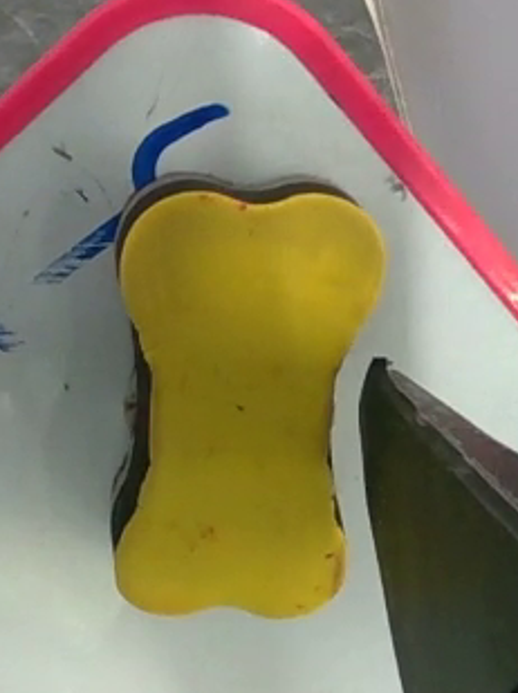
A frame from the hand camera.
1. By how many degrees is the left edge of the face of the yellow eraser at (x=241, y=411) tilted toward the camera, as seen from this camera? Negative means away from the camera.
5
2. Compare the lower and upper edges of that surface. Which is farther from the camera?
Lower.
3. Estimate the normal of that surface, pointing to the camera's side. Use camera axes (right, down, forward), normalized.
x=0.10, y=0.28, z=-0.95
